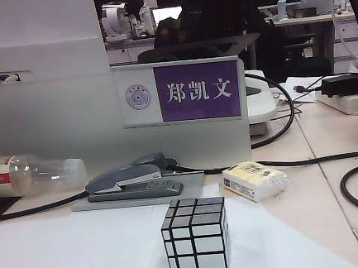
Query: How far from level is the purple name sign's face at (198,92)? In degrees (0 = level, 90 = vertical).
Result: 88°
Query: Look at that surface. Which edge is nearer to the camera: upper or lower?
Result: Upper
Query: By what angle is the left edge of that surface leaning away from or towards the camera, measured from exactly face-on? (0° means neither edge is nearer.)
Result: Away by 6°
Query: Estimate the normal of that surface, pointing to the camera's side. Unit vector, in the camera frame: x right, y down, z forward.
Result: x=-0.14, y=0.34, z=-0.93
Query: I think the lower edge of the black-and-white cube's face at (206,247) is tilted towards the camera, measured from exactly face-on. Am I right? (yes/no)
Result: No
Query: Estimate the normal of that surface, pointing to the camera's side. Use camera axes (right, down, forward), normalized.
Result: x=-0.16, y=0.30, z=-0.94
